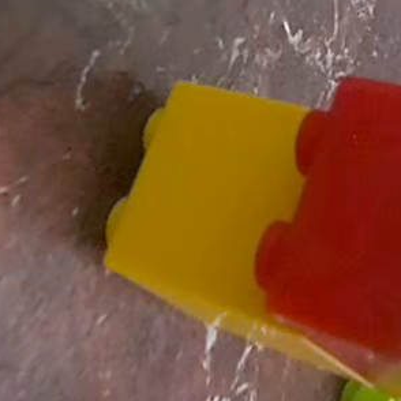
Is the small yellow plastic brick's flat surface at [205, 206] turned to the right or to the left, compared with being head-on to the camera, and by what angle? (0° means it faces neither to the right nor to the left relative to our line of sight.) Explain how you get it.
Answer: Normal (right, down, forward): (-0.65, -0.24, -0.72)
Result: 42° left
